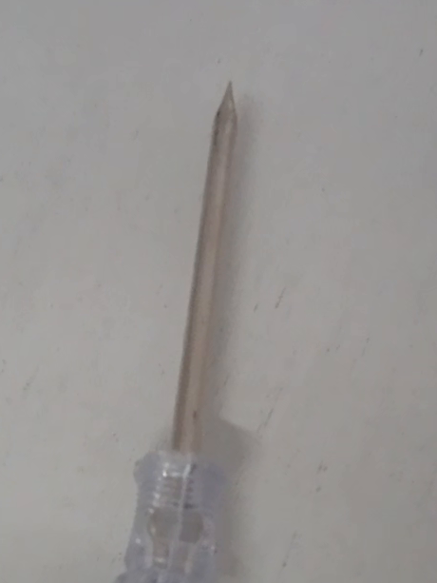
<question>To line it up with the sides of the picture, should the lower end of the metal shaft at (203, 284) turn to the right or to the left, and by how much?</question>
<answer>Turn it right by 7°</answer>
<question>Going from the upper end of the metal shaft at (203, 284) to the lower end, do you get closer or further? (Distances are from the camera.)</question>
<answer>Closer</answer>
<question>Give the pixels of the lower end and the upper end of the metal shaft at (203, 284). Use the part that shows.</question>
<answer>(183, 452) and (228, 86)</answer>
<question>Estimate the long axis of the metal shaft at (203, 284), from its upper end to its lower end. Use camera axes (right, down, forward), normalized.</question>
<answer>[-0.09, 0.82, -0.56]</answer>
